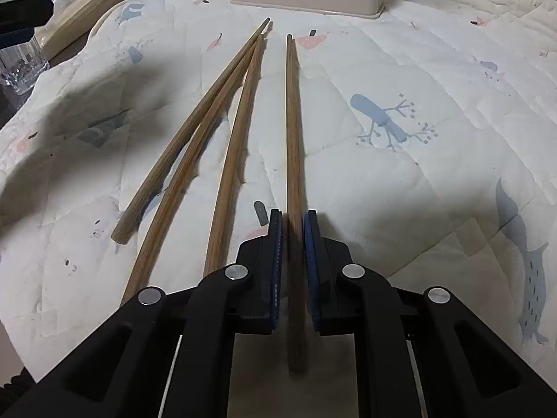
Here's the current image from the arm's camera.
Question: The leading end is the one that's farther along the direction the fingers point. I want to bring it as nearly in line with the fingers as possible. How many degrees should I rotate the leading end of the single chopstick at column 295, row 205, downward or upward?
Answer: turn it 34° down

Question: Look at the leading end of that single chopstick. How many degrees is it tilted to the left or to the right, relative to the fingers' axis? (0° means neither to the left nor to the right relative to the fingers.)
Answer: 0°

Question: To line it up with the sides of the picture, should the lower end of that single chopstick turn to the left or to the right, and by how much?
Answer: turn it 1° left

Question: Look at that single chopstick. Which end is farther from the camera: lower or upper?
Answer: upper

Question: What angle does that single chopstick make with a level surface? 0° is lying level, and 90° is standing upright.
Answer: 1°

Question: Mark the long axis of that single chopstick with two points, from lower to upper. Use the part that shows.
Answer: column 297, row 373 and column 291, row 34

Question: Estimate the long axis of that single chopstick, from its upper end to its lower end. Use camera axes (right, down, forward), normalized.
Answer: x=-0.02, y=0.88, z=-0.48

